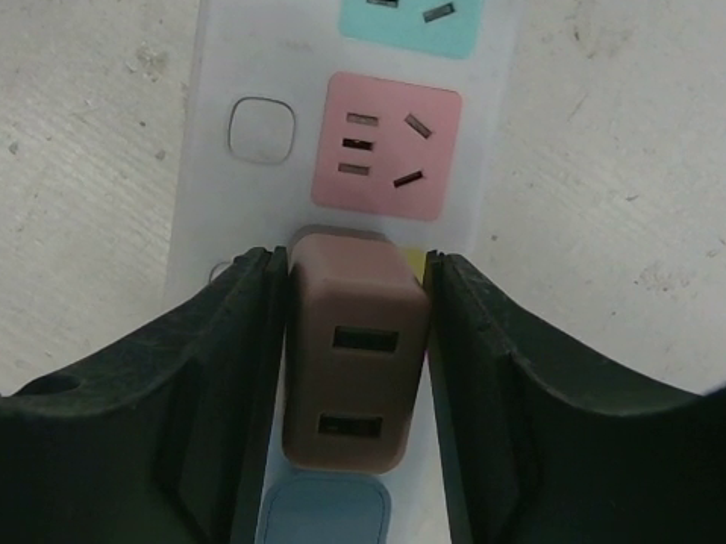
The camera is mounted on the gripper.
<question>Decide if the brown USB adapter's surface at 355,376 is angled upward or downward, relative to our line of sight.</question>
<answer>Down.</answer>
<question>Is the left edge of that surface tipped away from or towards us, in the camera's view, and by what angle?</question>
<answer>Towards by 4 deg.</answer>
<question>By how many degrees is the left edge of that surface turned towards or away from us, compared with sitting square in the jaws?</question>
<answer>Towards by 4 deg.</answer>
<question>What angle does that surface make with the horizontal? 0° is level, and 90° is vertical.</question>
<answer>4 deg.</answer>
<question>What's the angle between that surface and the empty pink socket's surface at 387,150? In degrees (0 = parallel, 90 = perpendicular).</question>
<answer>4 deg.</answer>
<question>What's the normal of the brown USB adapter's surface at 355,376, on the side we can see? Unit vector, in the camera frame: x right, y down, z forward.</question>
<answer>x=0.07, y=0.31, z=-0.95</answer>
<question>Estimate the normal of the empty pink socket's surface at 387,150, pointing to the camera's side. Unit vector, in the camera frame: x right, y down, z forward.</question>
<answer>x=0.14, y=0.32, z=-0.94</answer>
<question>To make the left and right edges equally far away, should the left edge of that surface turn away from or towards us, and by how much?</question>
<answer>Turn it away from us by 10 deg.</answer>
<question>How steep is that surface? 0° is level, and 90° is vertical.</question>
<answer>0 deg.</answer>
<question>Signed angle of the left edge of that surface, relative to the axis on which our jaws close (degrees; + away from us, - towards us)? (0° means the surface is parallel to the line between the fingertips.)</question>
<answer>-8</answer>
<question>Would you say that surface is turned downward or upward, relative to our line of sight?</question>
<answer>Down.</answer>
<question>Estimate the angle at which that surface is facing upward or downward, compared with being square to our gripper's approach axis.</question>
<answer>Up by 39 deg.</answer>
